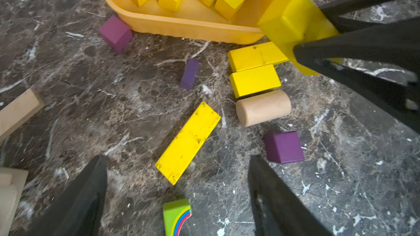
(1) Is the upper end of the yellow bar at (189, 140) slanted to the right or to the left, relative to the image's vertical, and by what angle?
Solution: 35° to the right
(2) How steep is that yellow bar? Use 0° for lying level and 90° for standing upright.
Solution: 0°
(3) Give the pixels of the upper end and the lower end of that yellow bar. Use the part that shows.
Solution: (211, 108) and (164, 175)
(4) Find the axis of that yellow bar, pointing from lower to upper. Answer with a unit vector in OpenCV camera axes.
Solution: (0.60, -0.77, 0.20)
